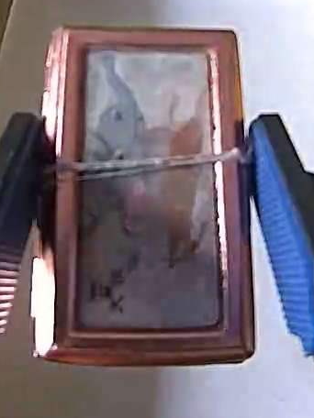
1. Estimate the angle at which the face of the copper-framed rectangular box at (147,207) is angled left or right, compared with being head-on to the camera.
5° right.
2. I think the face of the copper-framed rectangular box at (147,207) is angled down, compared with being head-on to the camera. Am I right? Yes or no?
No.
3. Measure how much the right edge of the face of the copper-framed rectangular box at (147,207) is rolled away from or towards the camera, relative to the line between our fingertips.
4° away from the camera.
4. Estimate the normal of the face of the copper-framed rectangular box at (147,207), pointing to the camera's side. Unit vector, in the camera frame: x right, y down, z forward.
[0.10, -0.15, -0.98]
